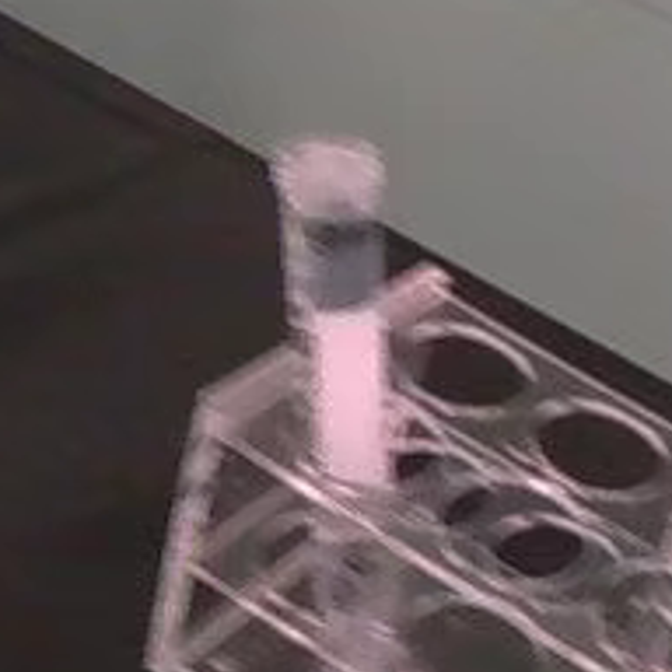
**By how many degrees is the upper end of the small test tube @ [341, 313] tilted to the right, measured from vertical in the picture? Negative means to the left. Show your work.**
Ends: upper [325, 139]; lower [357, 488]
Result: -5

